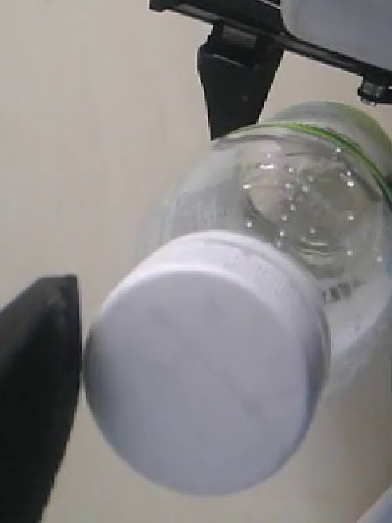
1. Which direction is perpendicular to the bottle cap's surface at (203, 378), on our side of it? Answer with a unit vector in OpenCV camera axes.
(-0.38, 0.22, -0.90)
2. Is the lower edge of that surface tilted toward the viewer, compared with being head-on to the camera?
No
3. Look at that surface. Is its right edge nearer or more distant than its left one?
Nearer
